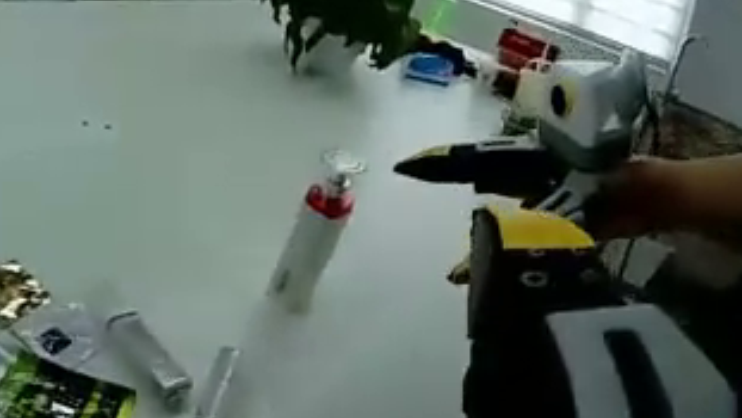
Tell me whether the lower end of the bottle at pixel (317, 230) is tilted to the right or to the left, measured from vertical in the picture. to the left
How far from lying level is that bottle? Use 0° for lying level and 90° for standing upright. 86 deg
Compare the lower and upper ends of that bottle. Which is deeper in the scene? the lower end
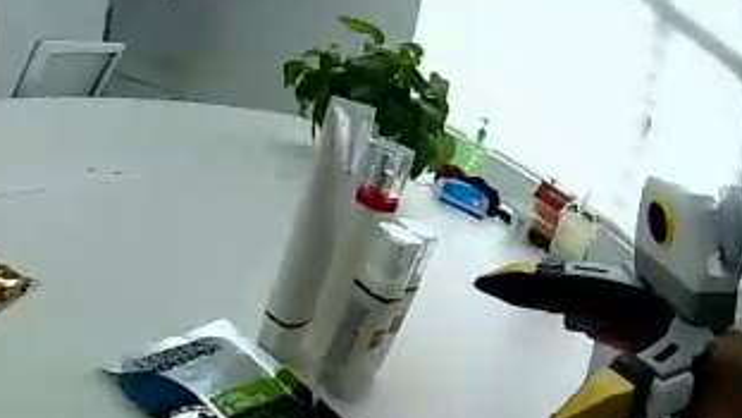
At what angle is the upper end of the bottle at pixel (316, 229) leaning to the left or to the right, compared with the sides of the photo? to the right by 18 deg
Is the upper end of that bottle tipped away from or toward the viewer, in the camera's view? toward the viewer
